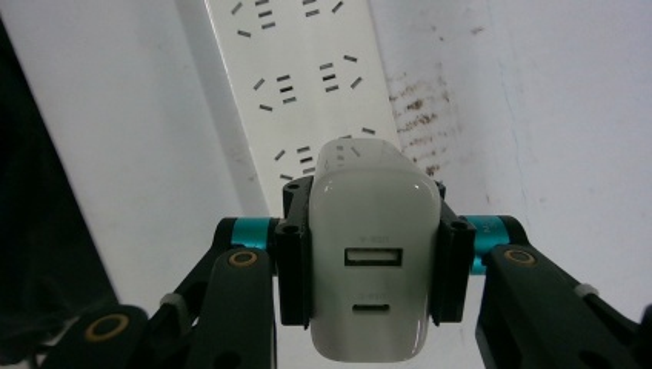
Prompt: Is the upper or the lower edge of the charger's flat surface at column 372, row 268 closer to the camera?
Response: The upper edge

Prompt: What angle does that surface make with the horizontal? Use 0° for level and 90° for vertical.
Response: 5 degrees

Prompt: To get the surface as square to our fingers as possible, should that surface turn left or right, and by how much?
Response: Turn it right by 1 degree

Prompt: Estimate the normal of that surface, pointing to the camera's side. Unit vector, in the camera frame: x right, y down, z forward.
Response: x=0.00, y=0.27, z=-0.96

